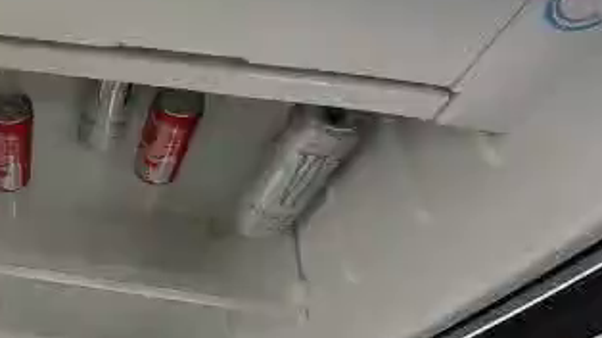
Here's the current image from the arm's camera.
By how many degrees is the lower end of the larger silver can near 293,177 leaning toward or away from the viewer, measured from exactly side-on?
Away from the viewer by 37°
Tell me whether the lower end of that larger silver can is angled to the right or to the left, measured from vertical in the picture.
To the left
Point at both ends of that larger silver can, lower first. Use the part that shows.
248,237 and 344,109
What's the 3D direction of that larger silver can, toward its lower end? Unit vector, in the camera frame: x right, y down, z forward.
[-0.45, 0.68, 0.58]
